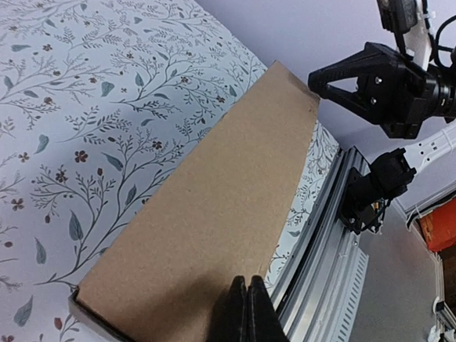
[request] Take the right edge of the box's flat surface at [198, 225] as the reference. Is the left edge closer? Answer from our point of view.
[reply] yep
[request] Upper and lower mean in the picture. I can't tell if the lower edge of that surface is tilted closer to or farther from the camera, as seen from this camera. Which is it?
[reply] closer to the camera
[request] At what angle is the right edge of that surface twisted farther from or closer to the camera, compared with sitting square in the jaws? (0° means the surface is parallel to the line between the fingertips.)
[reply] farther from the camera by 31 deg
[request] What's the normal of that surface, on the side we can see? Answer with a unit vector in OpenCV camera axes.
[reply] (0.48, -0.54, -0.70)
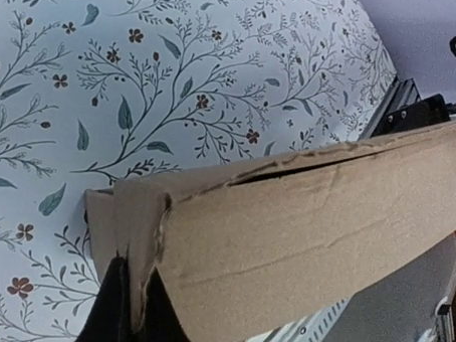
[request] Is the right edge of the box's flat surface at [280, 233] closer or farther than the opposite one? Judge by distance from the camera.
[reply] farther
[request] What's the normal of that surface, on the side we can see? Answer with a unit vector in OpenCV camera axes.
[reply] (0.47, -0.05, -0.88)
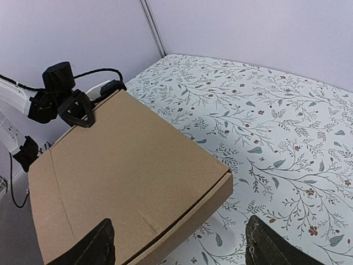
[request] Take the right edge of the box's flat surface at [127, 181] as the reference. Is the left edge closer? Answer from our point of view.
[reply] nope
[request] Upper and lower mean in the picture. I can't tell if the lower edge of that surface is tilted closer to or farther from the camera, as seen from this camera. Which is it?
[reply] closer to the camera
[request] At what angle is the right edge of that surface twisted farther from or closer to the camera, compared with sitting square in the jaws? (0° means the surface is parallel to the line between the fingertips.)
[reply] closer to the camera by 13 deg
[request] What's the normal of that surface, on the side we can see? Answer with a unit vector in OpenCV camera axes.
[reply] (-0.25, -0.63, -0.74)
